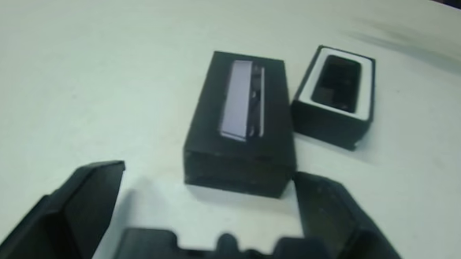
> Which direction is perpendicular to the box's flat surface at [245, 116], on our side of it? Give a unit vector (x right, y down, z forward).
[0.14, -0.77, -0.63]
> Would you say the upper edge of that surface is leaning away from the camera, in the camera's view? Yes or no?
yes
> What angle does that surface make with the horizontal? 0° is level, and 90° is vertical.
1°
